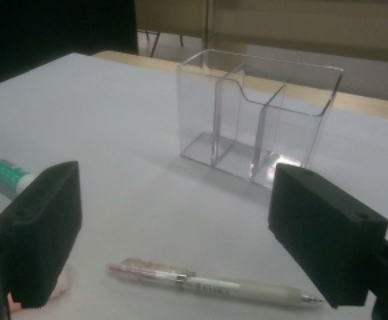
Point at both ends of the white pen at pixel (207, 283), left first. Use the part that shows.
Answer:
(107, 264) and (324, 304)
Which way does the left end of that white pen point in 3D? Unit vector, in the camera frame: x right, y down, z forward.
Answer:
x=-0.99, y=-0.07, z=0.13
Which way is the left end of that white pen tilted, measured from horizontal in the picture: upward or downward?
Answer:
Upward
